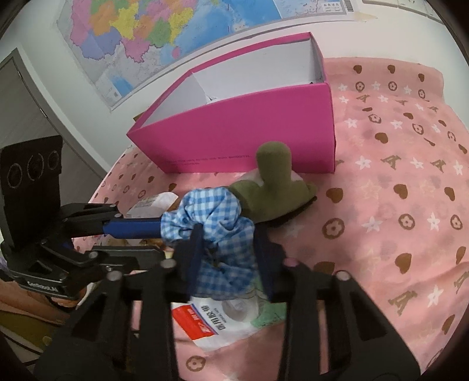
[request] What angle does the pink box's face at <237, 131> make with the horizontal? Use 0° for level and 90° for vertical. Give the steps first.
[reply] Normal (right, down, forward): [-0.31, 0.84, -0.44]
Up: [-0.40, -0.58, -0.71]
Result: 87°
